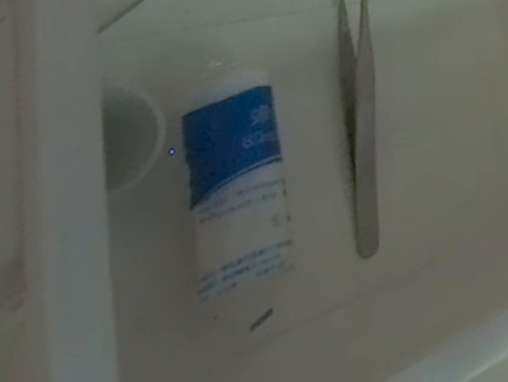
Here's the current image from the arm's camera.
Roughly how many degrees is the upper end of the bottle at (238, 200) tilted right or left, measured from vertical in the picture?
Left by 7°.

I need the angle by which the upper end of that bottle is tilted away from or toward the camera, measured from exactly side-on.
Away by 8°.

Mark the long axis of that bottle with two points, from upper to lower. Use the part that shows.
(223, 77) and (254, 331)

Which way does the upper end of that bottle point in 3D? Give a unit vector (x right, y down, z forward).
(-0.27, -0.95, 0.14)

